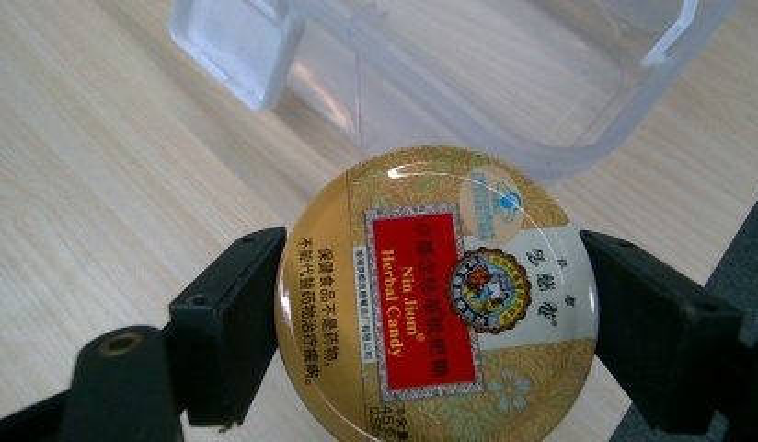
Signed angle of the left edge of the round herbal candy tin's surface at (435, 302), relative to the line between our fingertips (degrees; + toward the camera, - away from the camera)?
0
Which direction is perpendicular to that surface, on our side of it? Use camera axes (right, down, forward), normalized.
[-0.02, -0.21, -0.98]
